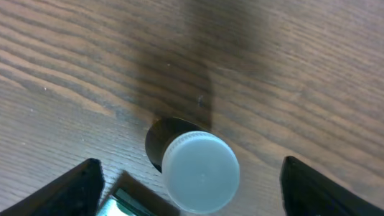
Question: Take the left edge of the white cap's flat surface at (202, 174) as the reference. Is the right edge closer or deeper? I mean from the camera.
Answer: deeper

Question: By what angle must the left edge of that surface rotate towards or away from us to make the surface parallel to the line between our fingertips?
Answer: turn it away from us by 5 deg

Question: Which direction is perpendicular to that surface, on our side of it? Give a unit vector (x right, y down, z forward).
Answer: (0.12, -0.02, -0.99)

